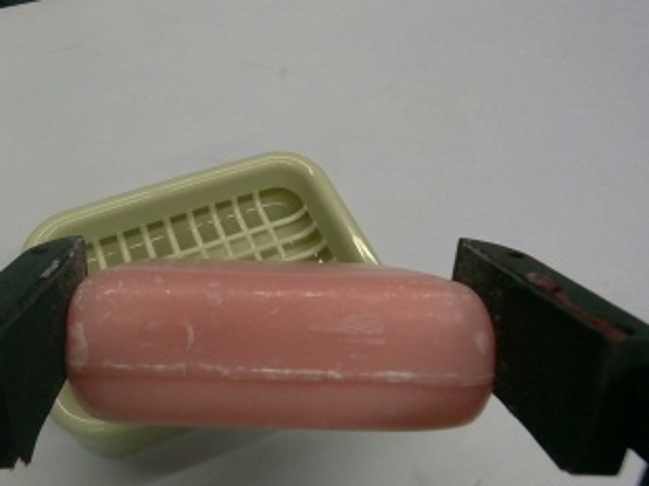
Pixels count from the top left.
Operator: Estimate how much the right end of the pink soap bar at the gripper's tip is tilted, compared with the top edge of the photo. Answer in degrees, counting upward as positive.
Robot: -2
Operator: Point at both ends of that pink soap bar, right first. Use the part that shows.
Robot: <496, 361> and <66, 343>
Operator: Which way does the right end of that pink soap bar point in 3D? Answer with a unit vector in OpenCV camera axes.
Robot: (0.98, 0.03, 0.18)
